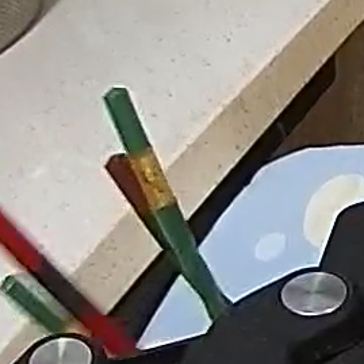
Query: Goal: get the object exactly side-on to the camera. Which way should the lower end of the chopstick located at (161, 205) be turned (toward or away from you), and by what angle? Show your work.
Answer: Ends: lower (218, 318); upper (109, 89)
Axis, upper to lower (right, down, forward): [0.39, 0.88, 0.27]
Result: turn it 17 degrees toward me
